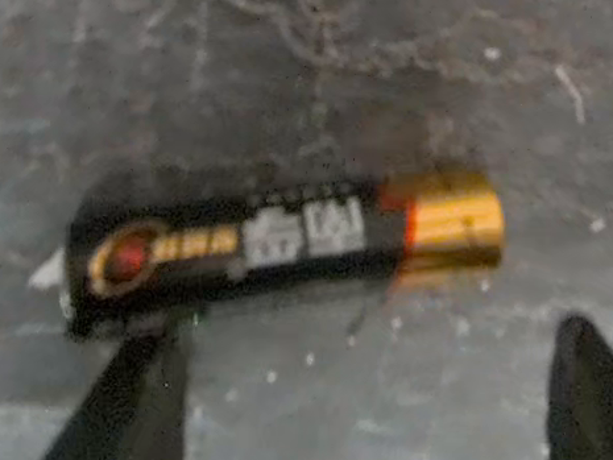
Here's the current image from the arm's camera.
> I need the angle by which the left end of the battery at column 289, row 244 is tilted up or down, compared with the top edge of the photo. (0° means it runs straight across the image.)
9 deg down
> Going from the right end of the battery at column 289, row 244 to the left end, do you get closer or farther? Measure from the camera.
Closer
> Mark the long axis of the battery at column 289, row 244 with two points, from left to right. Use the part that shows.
column 63, row 279 and column 501, row 210
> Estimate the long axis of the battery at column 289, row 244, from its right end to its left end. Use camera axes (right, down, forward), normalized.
x=-0.98, y=0.12, z=-0.16
